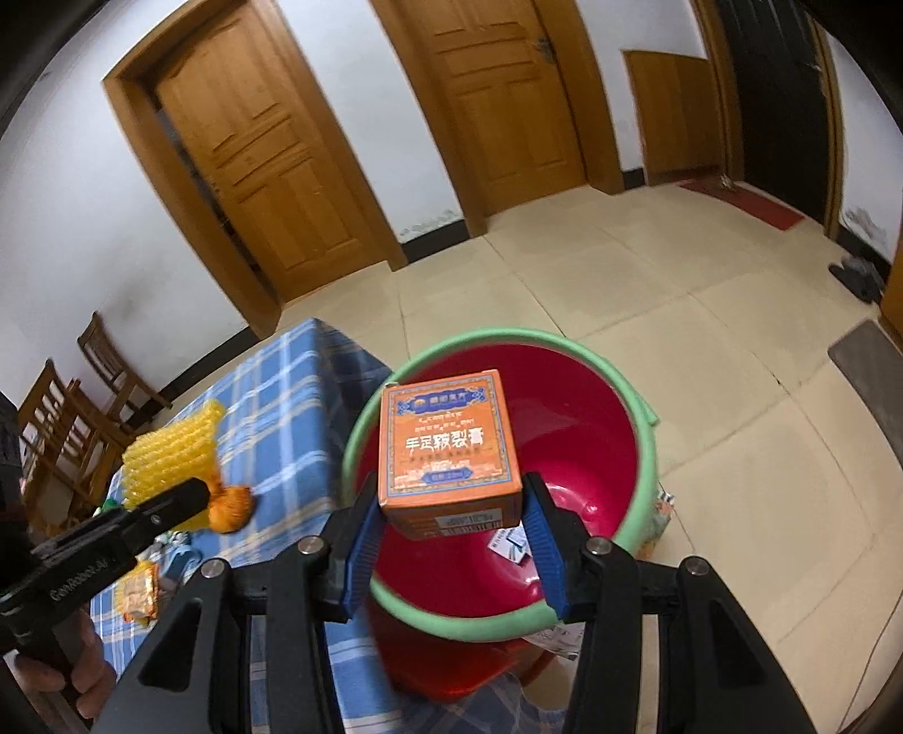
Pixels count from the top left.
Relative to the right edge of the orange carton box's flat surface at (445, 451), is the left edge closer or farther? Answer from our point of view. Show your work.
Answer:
Normal (right, down, forward): (-0.17, -0.64, -0.75)
Result: farther
